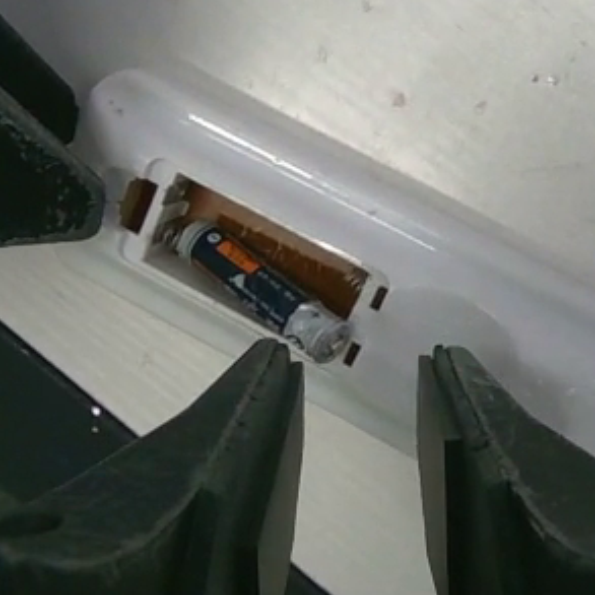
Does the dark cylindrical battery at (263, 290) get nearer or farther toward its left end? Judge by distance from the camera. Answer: farther
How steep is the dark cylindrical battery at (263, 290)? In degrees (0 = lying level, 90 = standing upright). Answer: 10 degrees
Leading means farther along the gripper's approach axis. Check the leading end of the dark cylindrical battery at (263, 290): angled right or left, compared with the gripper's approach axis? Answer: left
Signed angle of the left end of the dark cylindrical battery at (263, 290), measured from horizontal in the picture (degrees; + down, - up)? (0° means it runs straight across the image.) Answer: -39
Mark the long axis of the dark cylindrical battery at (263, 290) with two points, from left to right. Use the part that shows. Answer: (184, 226) and (341, 353)
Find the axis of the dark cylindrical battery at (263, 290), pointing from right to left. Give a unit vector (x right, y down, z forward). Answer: [-0.74, -0.60, 0.30]
